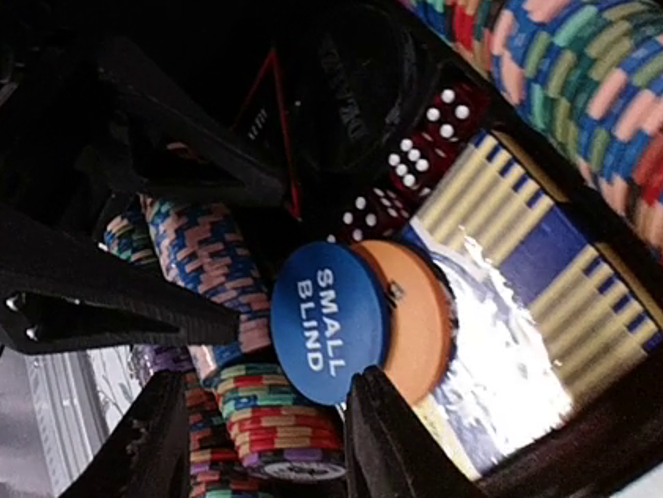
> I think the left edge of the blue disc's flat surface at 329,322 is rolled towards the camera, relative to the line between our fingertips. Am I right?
No
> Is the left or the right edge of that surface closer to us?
Right
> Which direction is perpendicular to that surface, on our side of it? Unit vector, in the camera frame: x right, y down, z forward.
(-0.73, 0.02, -0.68)
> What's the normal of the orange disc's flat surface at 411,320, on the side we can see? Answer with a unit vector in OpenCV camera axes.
(-0.70, 0.03, -0.72)
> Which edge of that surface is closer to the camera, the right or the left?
Right
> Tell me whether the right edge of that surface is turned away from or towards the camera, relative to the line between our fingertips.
Towards
